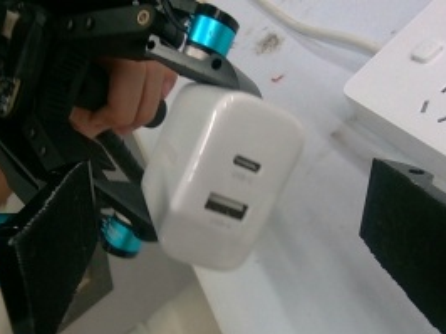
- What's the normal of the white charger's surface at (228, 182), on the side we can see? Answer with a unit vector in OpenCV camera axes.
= x=0.17, y=0.18, z=-0.97
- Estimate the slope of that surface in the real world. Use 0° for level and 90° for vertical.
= 64 degrees
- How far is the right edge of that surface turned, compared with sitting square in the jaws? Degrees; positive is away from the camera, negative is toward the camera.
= 6
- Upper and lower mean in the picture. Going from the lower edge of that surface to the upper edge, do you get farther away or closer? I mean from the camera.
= Closer
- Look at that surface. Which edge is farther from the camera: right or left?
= Right
